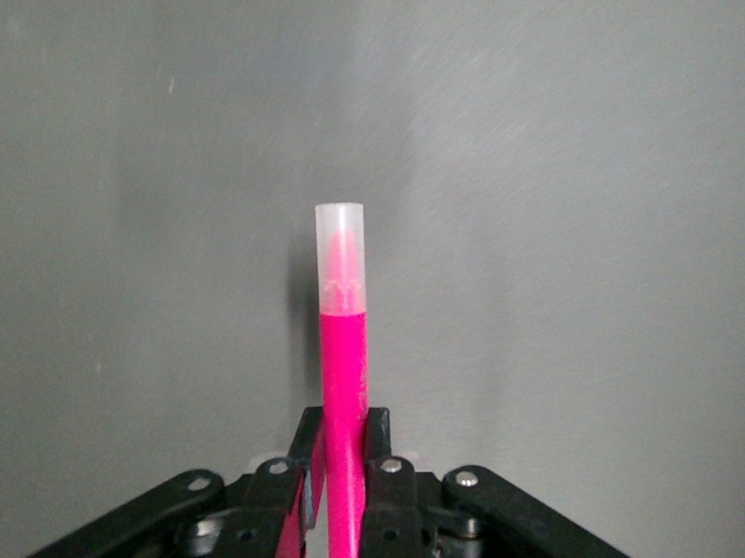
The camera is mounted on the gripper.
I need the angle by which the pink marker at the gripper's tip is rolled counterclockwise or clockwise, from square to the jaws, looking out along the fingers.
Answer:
0 degrees
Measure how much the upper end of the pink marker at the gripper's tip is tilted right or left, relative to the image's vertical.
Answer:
Left by 1 degree
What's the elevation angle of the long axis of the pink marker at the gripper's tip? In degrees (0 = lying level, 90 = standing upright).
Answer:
3 degrees
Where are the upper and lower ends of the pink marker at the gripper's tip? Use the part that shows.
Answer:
column 341, row 203 and column 348, row 557
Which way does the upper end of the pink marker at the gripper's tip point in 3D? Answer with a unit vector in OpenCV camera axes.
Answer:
(-0.02, -1.00, -0.01)
